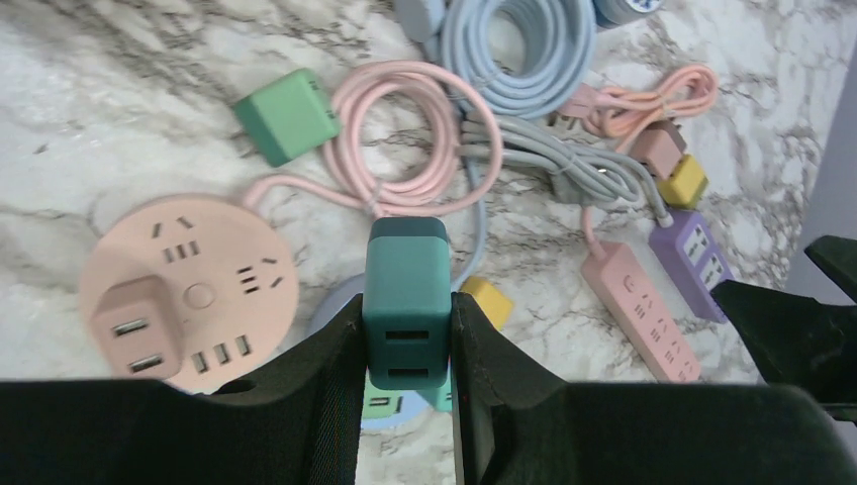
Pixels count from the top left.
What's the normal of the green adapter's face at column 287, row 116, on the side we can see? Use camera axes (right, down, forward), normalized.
[0.08, 0.37, -0.92]
